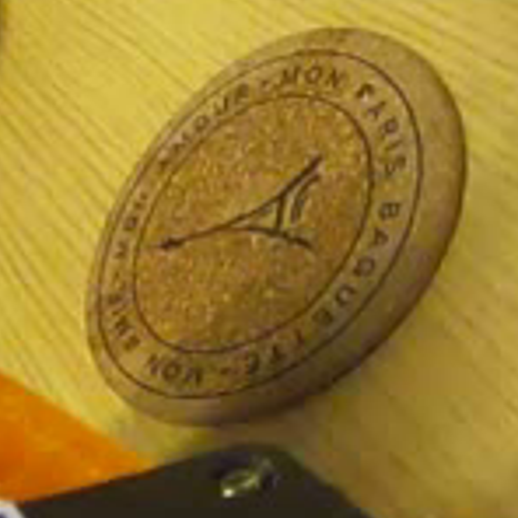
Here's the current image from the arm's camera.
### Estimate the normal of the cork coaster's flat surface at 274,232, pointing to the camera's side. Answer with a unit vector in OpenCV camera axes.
(-0.62, -0.27, -0.73)

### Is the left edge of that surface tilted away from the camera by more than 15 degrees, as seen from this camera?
Yes.

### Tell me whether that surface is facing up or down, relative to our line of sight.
Up.

